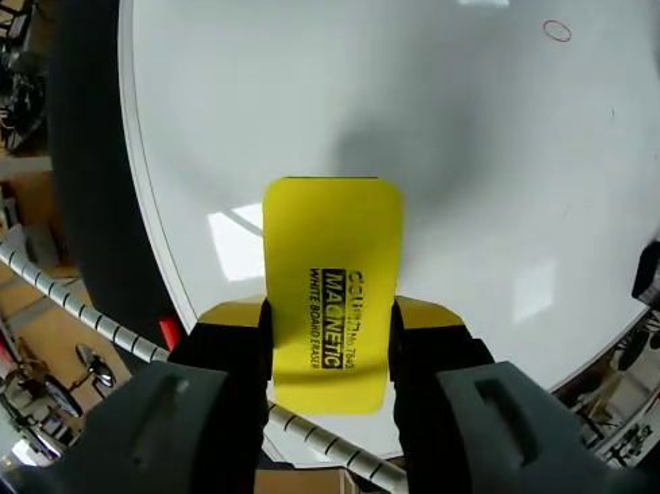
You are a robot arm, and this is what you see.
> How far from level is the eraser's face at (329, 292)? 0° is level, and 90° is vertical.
6 deg.
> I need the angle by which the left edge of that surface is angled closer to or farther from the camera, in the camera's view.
0 deg.
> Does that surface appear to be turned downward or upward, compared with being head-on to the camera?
Down.
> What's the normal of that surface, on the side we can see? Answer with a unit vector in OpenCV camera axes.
(-0.01, 0.22, -0.98)
